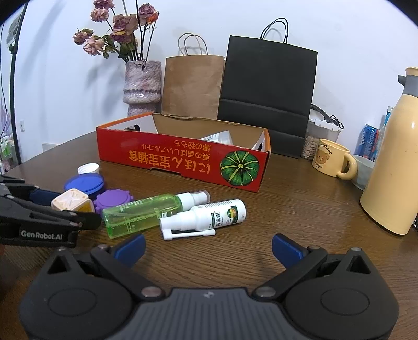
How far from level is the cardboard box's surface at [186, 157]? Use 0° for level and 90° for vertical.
87°.
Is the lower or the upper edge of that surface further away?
Lower.
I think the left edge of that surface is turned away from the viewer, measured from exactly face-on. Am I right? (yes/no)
Yes.
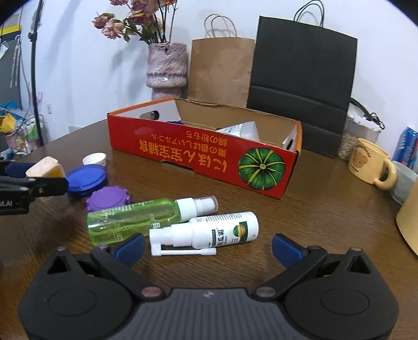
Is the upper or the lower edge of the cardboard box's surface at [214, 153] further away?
Lower.
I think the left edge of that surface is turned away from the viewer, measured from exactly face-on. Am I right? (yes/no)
Yes.
